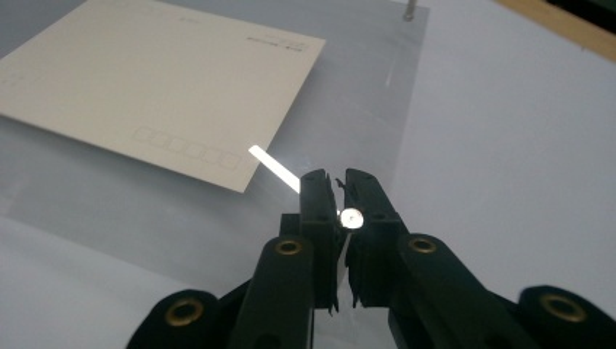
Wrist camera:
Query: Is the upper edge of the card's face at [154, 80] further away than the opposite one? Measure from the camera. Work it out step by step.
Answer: Normal (right, down, forward): x=0.08, y=-0.53, z=-0.85
Result: Yes
